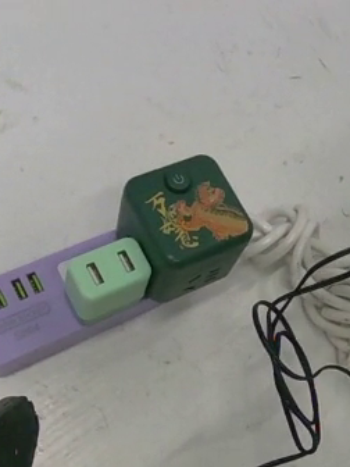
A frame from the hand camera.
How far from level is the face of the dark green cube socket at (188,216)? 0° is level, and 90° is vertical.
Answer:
3 degrees
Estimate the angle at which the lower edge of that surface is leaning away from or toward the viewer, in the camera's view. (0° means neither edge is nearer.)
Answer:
29 degrees toward
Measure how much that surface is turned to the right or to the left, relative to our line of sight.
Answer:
13 degrees right
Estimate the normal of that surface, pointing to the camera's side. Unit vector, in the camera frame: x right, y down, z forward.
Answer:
x=0.17, y=-0.45, z=-0.88
